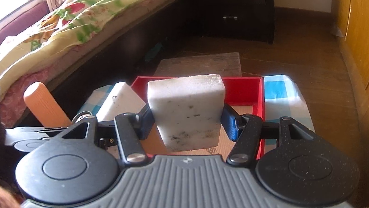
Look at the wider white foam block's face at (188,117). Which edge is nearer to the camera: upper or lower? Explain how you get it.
Normal (right, down, forward): x=0.05, y=0.66, z=-0.75
Result: upper
